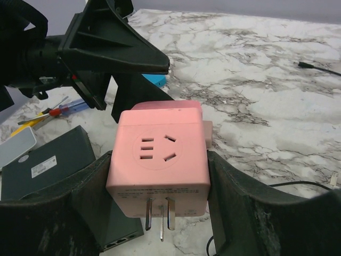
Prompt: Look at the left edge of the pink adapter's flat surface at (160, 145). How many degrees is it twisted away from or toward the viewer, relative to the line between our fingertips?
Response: 2 degrees away

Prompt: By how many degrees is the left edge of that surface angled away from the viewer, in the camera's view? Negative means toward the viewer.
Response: 7

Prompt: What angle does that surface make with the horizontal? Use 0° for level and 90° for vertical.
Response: 10 degrees

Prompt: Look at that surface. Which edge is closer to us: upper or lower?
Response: lower

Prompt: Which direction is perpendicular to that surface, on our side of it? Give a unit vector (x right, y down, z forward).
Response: [-0.06, -0.64, -0.76]

